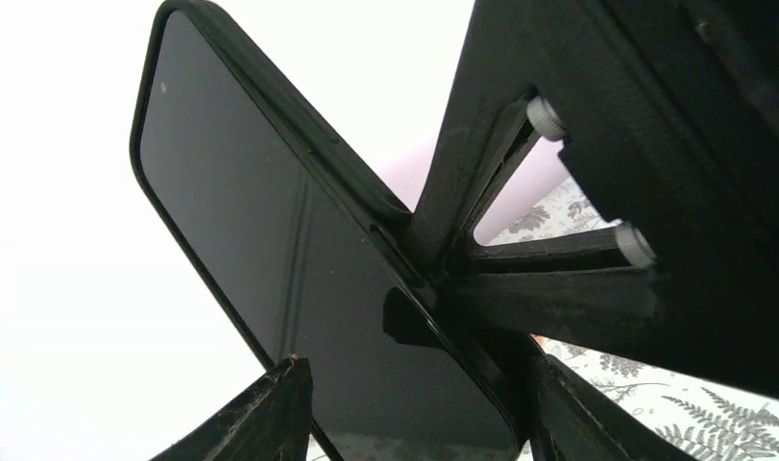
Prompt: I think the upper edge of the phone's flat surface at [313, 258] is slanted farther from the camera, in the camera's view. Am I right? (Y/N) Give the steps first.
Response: Normal (right, down, forward): (-0.59, 0.27, -0.76)
Result: N

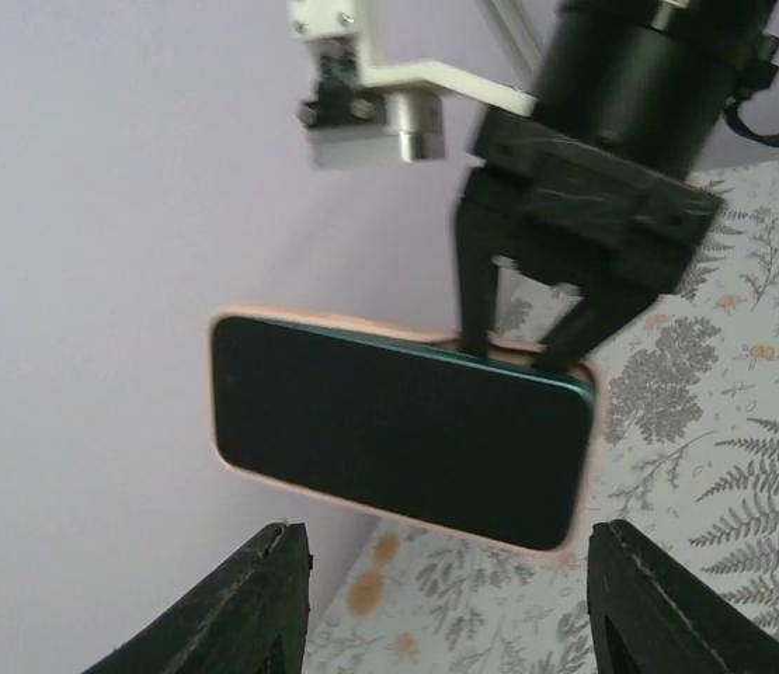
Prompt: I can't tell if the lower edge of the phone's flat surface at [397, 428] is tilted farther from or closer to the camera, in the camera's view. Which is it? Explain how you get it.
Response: Normal (right, down, forward): (-0.34, 0.32, -0.88)
Result: Farther from the camera.

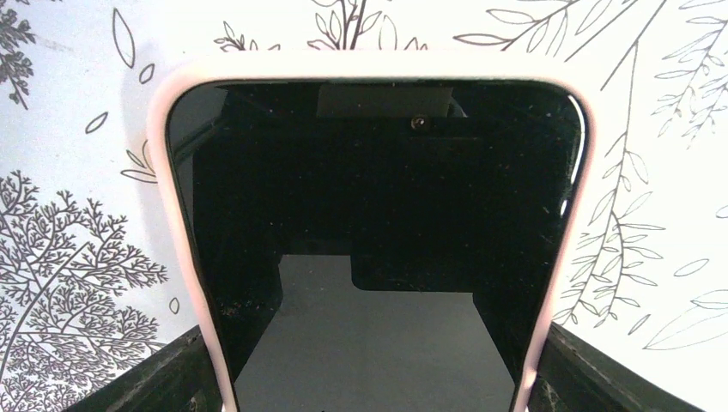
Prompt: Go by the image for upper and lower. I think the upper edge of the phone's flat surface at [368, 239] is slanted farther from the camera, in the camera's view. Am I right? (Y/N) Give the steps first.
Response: Normal (right, down, forward): (-0.03, 0.43, -0.90)
Result: N

